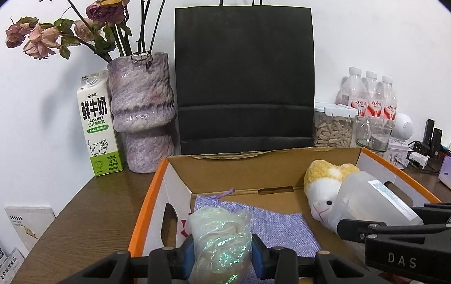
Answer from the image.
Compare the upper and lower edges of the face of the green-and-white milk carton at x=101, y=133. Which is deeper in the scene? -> The lower edge.
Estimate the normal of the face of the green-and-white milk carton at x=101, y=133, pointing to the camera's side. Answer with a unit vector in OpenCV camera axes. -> [0.29, 0.25, -0.93]
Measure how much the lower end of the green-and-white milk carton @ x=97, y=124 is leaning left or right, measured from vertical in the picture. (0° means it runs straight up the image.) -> Right by 10 degrees.
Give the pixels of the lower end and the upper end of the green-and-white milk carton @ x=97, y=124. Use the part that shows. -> x=109, y=174 and x=90, y=73
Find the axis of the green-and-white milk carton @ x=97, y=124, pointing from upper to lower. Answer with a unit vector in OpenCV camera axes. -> [0.05, 0.96, 0.27]
